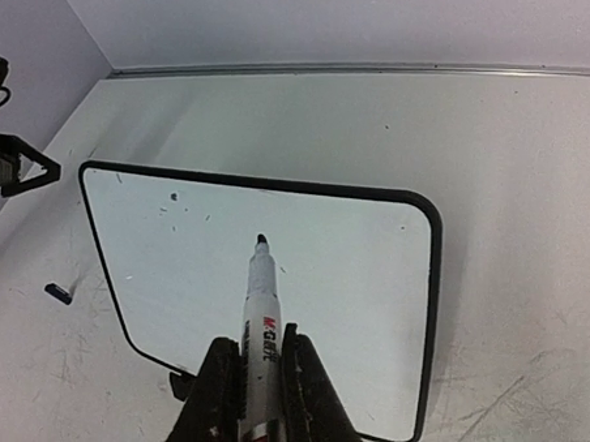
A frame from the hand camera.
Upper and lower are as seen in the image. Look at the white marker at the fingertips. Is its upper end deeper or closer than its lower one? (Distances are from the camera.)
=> deeper
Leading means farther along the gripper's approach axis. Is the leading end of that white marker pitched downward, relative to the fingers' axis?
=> yes
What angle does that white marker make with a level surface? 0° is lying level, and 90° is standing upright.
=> 27°
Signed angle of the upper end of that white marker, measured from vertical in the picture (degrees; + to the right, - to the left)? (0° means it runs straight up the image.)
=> 0
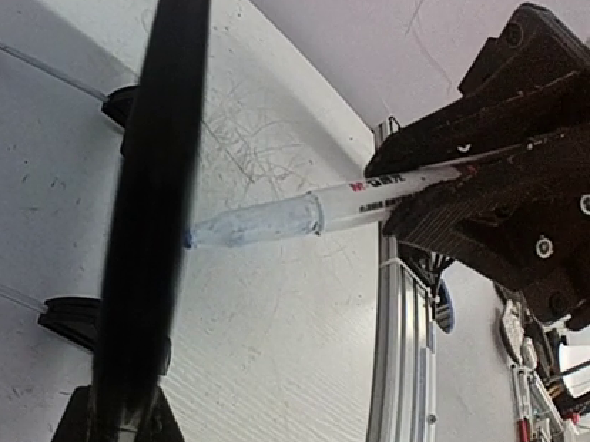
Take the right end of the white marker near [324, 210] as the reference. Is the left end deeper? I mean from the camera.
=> no
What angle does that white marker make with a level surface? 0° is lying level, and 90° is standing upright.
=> 37°
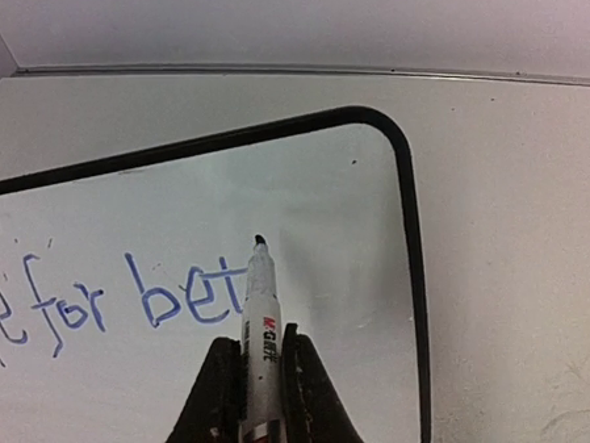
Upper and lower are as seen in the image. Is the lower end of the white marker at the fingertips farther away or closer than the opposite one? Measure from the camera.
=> closer
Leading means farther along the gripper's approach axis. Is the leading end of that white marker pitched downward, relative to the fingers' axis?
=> yes
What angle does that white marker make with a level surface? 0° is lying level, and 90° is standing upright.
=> 33°
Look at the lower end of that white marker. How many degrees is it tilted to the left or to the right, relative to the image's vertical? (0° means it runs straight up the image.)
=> 1° right
